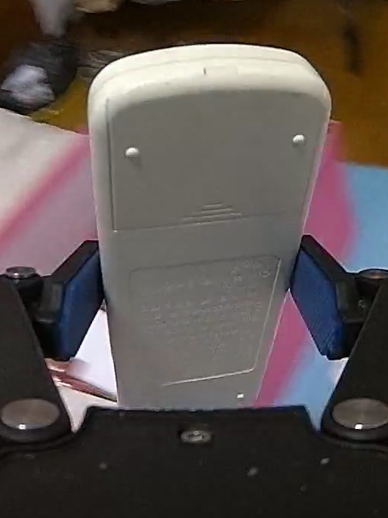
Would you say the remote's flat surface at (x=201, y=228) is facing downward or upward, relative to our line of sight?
Down.
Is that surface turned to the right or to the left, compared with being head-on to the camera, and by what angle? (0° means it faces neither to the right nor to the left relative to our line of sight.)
Right by 11°.
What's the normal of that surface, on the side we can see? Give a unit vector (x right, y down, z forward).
[0.14, 0.69, -0.71]
